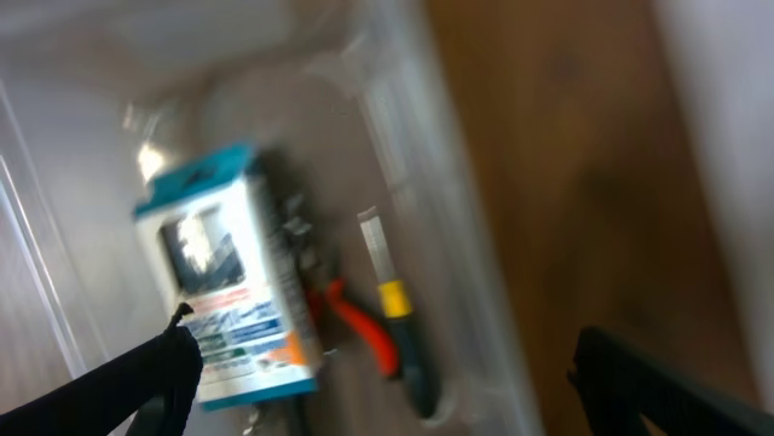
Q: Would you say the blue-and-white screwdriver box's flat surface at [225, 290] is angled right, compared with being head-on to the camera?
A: no
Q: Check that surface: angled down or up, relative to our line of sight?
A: down
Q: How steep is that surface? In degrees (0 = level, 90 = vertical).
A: 18°
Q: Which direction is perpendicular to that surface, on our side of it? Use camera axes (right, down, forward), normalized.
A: x=-0.19, y=0.12, z=-0.98
